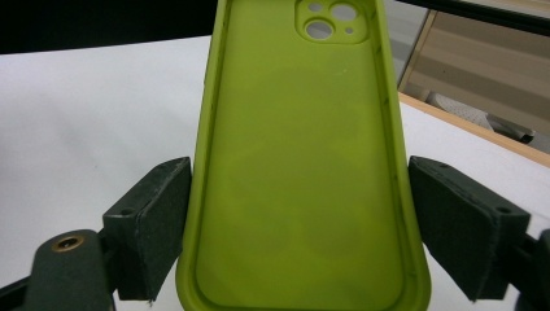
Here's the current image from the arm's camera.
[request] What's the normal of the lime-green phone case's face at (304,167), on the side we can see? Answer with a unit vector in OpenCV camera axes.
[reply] x=0.01, y=-0.40, z=-0.92
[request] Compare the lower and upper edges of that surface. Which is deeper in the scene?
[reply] the upper edge
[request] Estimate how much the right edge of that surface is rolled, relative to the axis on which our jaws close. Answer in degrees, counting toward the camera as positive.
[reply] 0
